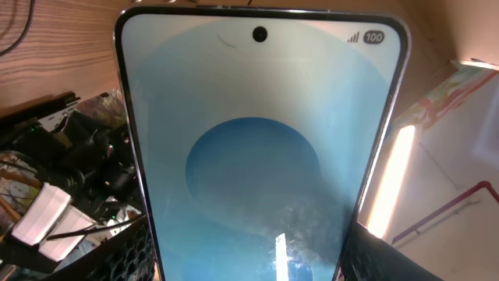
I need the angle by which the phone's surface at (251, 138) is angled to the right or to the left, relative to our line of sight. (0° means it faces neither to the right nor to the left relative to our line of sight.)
1 degree to the left.

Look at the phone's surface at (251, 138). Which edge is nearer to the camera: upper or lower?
The upper edge.

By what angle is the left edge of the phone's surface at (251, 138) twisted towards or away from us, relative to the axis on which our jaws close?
1 degree away from us.

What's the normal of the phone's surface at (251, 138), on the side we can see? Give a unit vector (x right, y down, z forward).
(-0.02, 0.42, -0.91)

